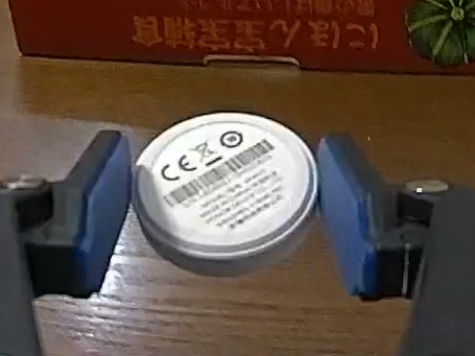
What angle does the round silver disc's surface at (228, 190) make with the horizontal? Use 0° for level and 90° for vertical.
19 deg
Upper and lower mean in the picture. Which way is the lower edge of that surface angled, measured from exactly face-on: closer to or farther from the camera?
closer to the camera
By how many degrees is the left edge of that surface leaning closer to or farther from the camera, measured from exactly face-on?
1 deg farther from the camera
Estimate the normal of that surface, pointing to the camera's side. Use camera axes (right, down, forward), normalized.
(0.00, -0.60, -0.80)
